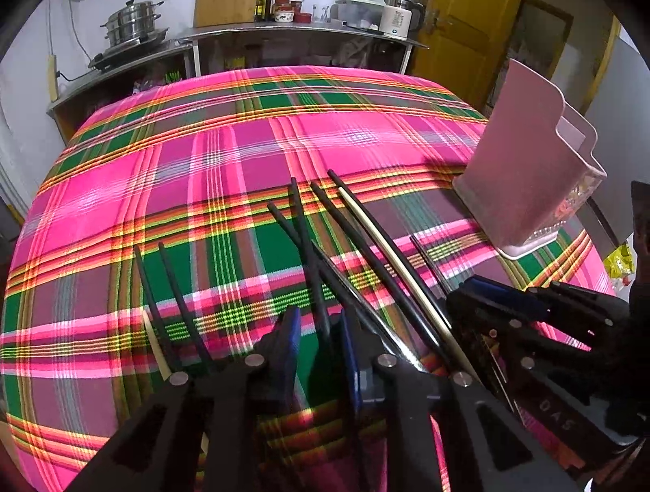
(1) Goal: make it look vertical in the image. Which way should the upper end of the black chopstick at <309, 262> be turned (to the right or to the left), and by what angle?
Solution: Turn it right by 12 degrees.
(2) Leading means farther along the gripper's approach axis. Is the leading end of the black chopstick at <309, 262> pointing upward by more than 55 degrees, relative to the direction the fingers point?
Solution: Nope.
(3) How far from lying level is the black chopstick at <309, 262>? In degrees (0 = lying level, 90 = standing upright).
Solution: 0 degrees.
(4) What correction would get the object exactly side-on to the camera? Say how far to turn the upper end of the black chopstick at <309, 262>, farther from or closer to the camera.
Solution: Turn it closer to the camera by 33 degrees.
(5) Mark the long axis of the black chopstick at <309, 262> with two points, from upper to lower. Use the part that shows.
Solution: <292, 177> and <327, 346>
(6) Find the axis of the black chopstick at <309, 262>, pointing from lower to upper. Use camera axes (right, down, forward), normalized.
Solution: [-0.21, -0.83, 0.52]
